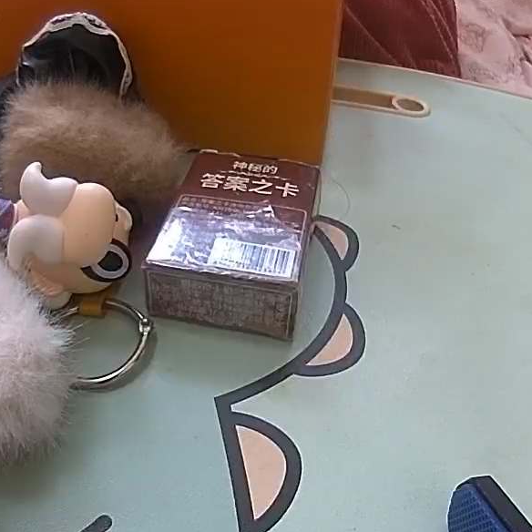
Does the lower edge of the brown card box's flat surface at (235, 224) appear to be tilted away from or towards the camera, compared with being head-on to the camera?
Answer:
towards
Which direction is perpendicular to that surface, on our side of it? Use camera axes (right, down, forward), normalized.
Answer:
(0.04, -0.73, -0.68)
